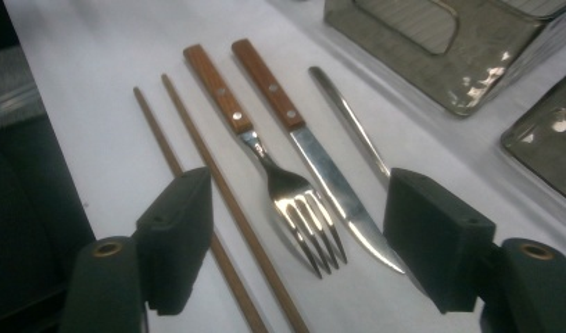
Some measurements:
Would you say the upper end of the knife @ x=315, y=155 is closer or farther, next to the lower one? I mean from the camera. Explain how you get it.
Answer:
Ends: upper x=238, y=39; lower x=395, y=277
Axis, lower to upper (right, down, forward): (-0.47, -0.80, 0.38)
Result: Farther.
